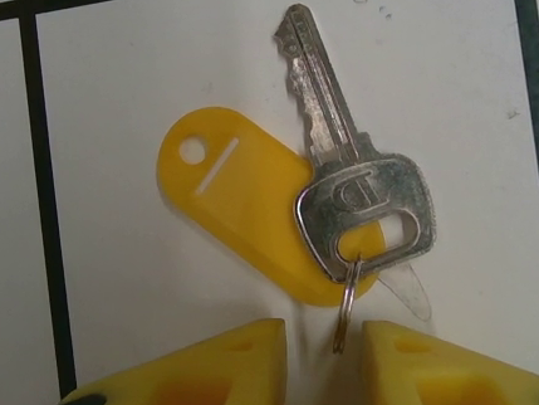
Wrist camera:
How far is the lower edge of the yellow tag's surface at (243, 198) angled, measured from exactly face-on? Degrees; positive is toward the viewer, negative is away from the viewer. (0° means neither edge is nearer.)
-4
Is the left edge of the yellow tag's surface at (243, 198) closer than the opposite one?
No
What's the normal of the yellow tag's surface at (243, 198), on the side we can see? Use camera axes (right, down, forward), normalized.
(-0.22, 0.07, -0.97)
